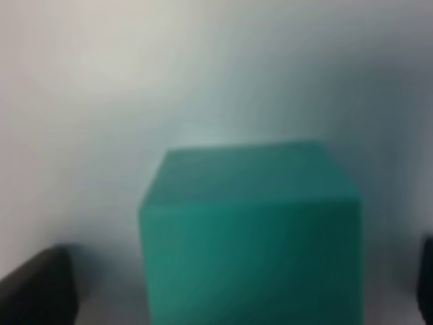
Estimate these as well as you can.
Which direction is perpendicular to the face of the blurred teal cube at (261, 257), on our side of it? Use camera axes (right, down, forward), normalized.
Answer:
x=0.03, y=0.21, z=-0.98
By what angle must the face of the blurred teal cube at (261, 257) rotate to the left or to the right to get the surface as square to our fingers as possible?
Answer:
turn it left by 3 deg
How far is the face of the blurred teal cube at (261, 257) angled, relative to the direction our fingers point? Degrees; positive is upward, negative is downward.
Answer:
11
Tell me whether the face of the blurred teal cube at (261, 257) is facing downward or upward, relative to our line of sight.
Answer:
down
